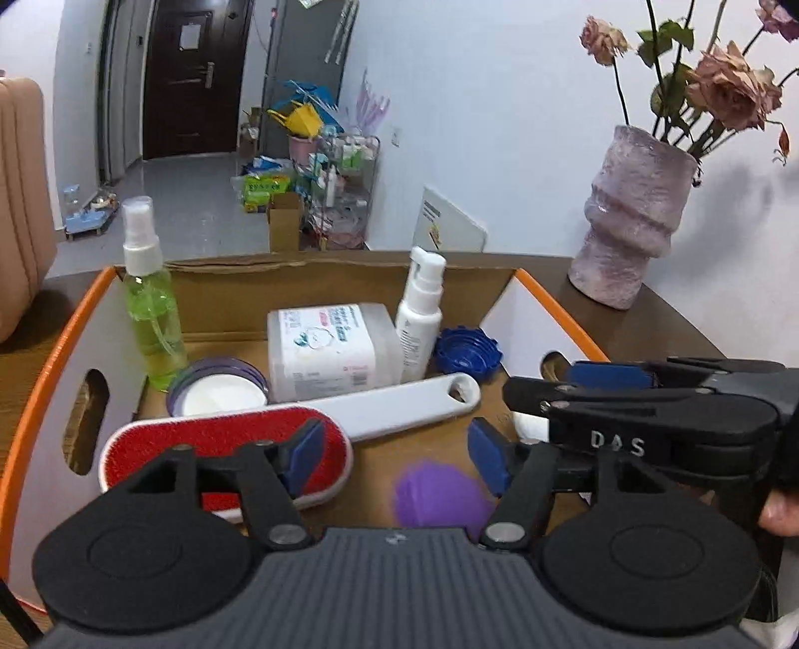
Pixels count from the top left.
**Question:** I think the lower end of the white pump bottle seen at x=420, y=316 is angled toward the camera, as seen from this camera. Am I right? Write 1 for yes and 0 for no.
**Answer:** 0

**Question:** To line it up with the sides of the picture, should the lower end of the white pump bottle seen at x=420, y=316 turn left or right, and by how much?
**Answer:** turn it right by 9°

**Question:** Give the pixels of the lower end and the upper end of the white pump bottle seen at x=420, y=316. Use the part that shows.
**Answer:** x=410, y=383 and x=430, y=248

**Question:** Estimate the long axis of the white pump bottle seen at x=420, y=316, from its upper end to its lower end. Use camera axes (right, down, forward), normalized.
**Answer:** [-0.12, 0.92, 0.38]

